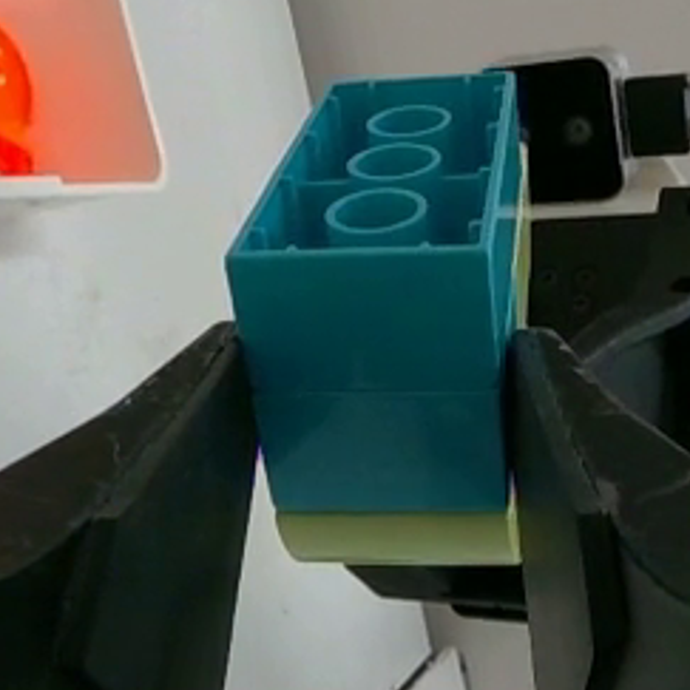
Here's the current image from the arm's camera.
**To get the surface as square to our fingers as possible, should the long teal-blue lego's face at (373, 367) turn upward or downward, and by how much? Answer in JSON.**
{"turn": "down", "degrees": 28}

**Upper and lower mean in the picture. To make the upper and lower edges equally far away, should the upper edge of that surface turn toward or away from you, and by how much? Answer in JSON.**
{"turn": "away", "degrees": 31}

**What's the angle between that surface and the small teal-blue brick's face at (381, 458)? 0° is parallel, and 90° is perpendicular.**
1°

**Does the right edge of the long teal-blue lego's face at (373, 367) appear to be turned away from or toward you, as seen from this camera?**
Toward

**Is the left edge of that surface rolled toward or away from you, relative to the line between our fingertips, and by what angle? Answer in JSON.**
{"direction": "away", "degrees": 4}

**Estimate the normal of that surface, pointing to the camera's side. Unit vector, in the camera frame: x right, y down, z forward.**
x=-0.15, y=0.49, z=-0.86

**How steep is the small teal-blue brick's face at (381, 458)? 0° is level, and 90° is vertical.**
88°

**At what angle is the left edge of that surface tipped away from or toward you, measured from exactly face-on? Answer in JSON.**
{"direction": "away", "degrees": 9}

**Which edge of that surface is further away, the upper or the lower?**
Lower

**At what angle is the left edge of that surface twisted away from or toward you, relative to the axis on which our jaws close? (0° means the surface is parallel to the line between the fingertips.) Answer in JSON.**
{"direction": "away", "degrees": 4}

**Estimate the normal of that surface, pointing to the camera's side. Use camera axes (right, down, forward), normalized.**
x=-0.15, y=0.48, z=-0.86

